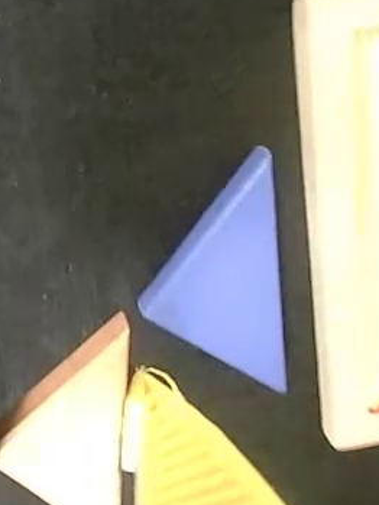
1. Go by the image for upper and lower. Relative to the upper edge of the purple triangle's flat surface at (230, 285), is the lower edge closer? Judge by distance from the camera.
no
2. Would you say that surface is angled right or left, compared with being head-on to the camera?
right
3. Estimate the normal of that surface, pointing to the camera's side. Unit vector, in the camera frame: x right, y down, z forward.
[0.23, 0.37, -0.90]
